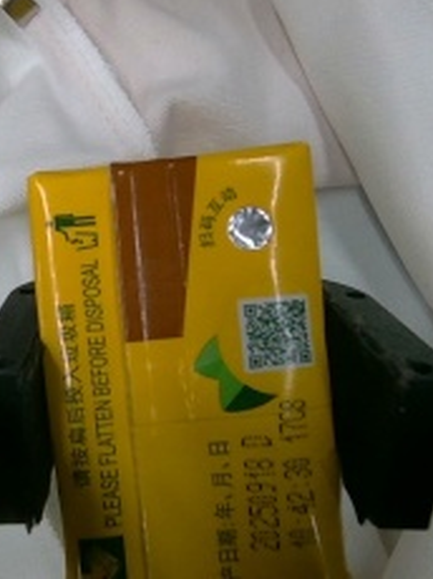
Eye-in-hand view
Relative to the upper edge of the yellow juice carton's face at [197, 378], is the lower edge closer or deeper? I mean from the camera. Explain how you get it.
Normal (right, down, forward): x=0.16, y=0.10, z=-0.98
Result: Deeper.
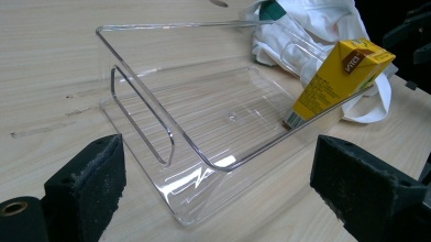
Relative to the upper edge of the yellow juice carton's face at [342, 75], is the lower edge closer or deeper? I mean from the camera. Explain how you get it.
Normal (right, down, forward): x=-0.66, y=0.30, z=-0.69
Result: Deeper.
